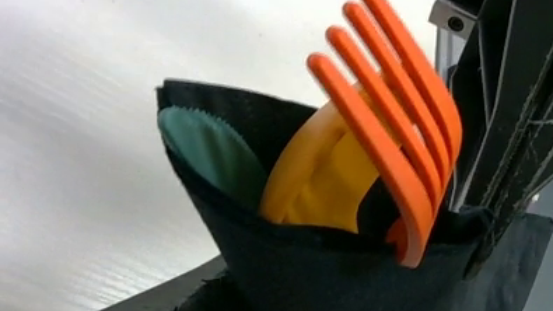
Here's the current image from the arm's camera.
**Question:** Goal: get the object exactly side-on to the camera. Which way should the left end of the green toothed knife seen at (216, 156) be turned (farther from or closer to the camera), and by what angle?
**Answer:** Turn it 41 degrees farther from the camera

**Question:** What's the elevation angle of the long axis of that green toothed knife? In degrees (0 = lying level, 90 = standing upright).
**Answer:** 24 degrees

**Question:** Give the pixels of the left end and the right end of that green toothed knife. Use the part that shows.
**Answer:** (164, 107) and (265, 202)

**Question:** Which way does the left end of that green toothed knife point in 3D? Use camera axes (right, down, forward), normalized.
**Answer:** (-0.47, -0.54, -0.70)

